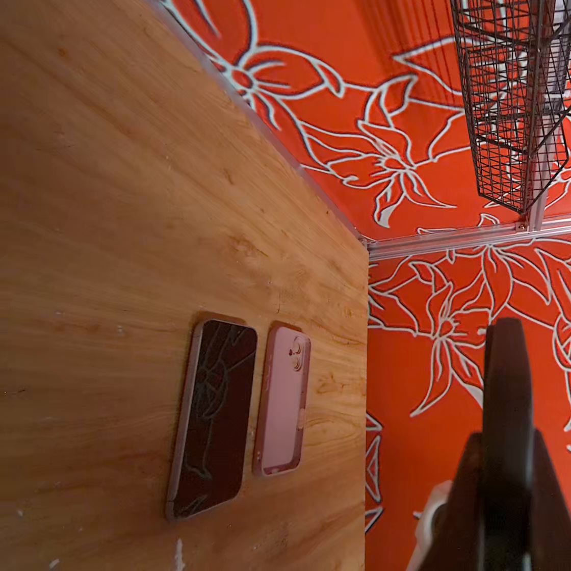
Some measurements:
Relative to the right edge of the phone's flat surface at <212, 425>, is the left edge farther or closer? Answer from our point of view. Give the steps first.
Normal (right, down, forward): x=0.84, y=-0.11, z=-0.53
Result: closer

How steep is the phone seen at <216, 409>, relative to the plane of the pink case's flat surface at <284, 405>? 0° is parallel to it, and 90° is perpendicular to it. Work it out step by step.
Ends: lower <199, 514>; upper <229, 319>
Axis, upper to lower (right, down, forward): x=-0.07, y=0.95, z=-0.31
Other normal: x=0.84, y=-0.10, z=-0.53
Result: 1 degree

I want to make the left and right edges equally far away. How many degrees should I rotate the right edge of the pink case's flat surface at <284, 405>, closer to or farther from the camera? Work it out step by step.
Normal (right, down, forward): x=0.84, y=-0.10, z=-0.53
Result: turn it closer to the camera by 57 degrees

